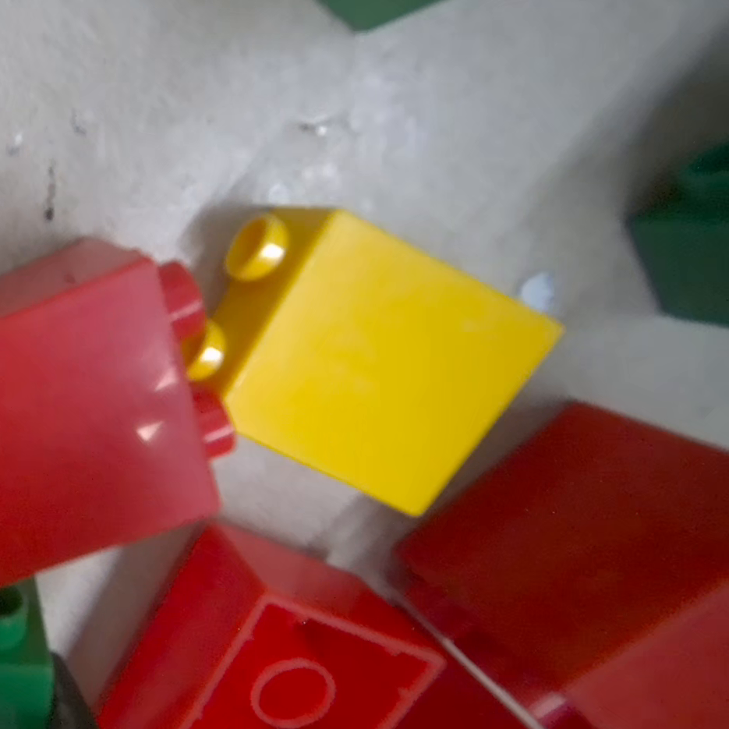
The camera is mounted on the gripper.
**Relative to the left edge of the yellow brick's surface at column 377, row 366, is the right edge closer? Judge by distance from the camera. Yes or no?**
no

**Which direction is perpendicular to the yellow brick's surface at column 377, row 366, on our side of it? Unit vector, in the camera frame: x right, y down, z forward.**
(0.55, 0.30, -0.78)

